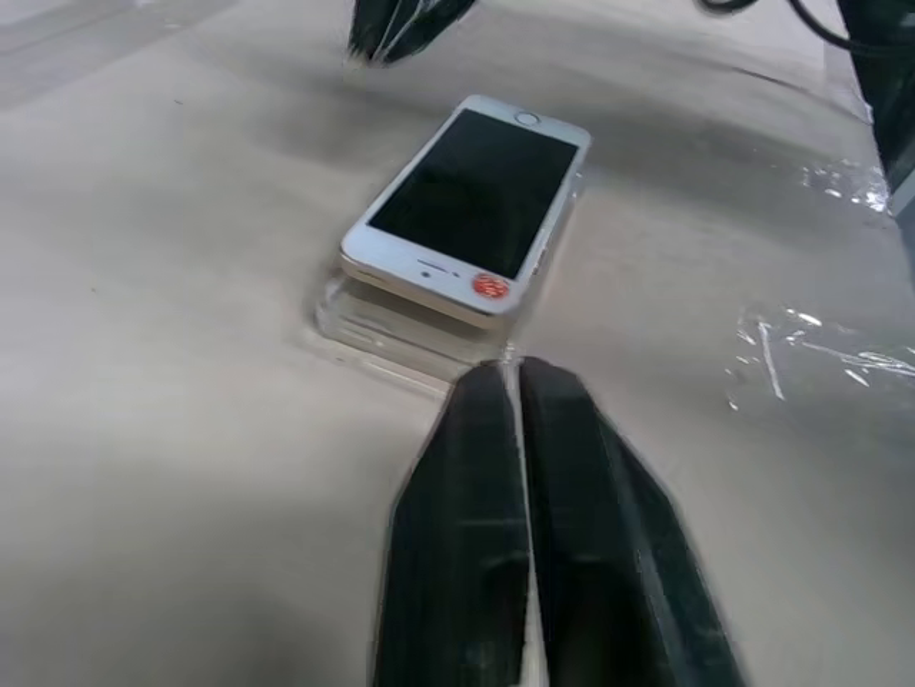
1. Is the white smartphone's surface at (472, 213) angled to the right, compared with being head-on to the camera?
Yes
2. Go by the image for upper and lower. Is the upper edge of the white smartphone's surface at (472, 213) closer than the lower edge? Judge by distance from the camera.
No
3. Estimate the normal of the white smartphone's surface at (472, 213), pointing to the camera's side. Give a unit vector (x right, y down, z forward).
(0.17, -0.62, -0.76)
